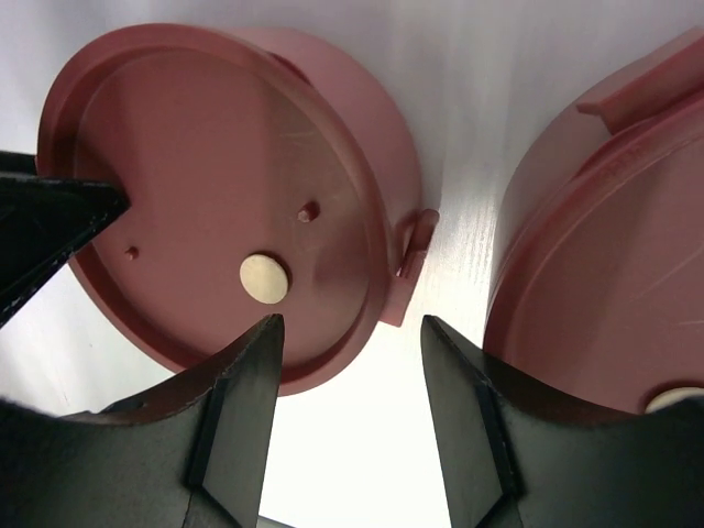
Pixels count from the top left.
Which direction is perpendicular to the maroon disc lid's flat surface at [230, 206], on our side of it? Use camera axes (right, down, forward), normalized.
x=-0.31, y=0.44, z=-0.85
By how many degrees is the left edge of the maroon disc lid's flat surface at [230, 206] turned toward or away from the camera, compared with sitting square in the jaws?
away by 17 degrees
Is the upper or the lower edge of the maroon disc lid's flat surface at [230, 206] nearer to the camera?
upper
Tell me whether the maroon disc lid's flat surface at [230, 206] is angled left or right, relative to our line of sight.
left
